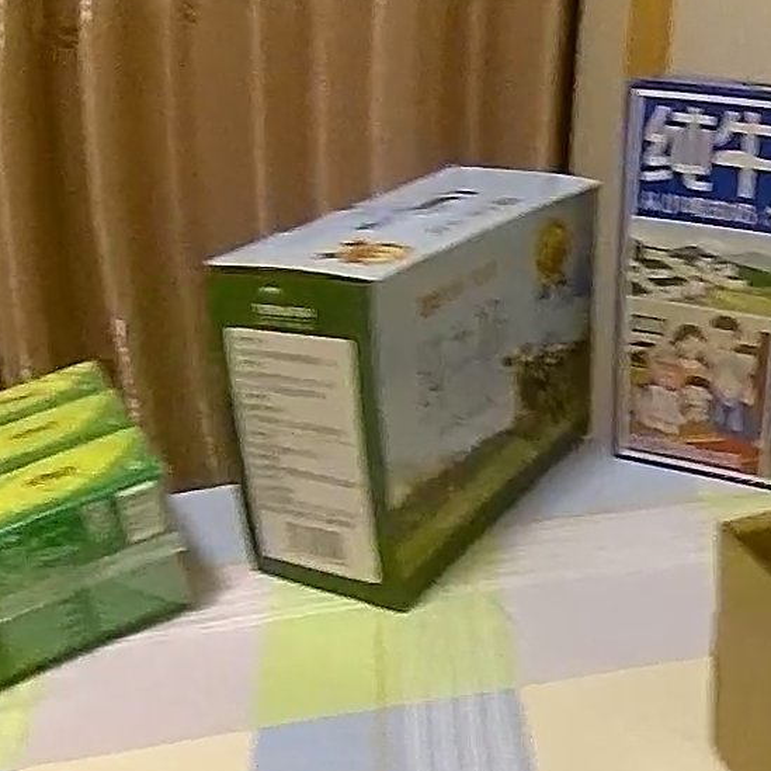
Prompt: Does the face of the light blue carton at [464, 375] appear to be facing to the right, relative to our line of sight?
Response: yes

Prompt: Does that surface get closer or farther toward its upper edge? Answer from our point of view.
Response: closer

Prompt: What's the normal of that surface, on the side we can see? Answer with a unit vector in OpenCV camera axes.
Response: (0.81, 0.14, -0.57)

